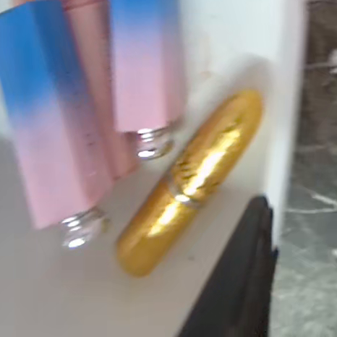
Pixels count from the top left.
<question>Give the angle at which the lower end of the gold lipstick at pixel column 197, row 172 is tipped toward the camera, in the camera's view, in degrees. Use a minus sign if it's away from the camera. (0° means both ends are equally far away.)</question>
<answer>-27</answer>
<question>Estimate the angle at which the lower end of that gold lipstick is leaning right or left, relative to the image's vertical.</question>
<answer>37 deg left</answer>
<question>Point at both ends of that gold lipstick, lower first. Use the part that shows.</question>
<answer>column 124, row 269 and column 257, row 92</answer>
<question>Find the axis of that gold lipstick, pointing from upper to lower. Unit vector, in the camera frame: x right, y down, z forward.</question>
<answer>(-0.57, 0.68, 0.47)</answer>
